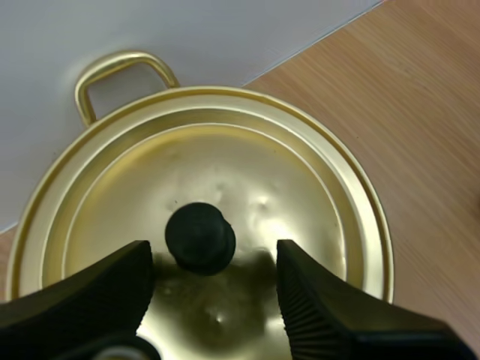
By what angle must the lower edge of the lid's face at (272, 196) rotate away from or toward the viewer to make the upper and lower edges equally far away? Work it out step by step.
Normal (right, down, forward): x=0.01, y=-0.35, z=-0.94
Result: Turn it 18 degrees away from the viewer
